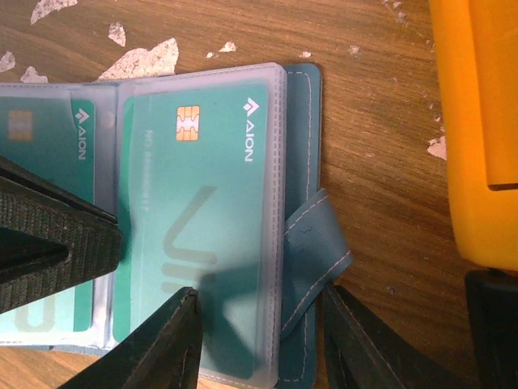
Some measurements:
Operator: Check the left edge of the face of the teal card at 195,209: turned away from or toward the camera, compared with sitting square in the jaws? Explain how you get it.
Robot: Normal (right, down, forward): x=-0.31, y=-0.05, z=-0.95
Line between the fingertips: x=1.00, y=-0.01, z=-0.01
Result: Away
